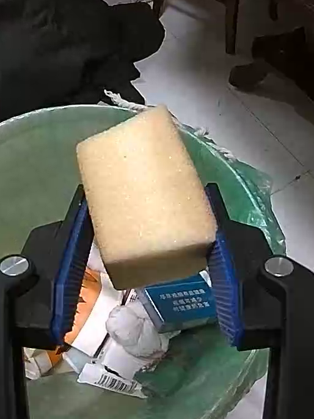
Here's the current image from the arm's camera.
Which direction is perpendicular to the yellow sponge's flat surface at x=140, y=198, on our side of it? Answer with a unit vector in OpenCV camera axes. x=-0.14, y=-0.39, z=-0.91
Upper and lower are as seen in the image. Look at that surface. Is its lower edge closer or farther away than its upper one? Closer
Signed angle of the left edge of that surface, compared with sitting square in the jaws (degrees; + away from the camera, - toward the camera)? 9
